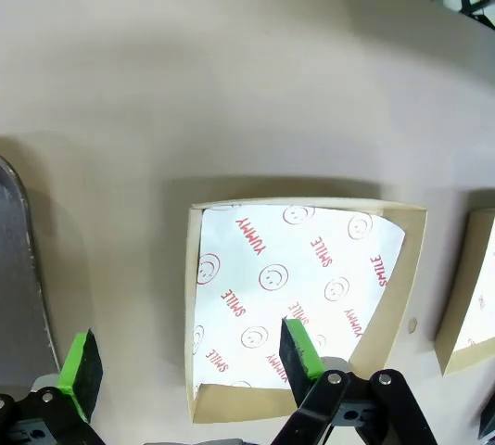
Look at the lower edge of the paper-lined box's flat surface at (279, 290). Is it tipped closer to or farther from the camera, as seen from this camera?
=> Farther from the camera.
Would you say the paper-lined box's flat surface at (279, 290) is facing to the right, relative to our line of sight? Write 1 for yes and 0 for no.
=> 1
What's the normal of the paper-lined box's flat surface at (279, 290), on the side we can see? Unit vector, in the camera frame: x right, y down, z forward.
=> (0.21, 0.29, -0.93)
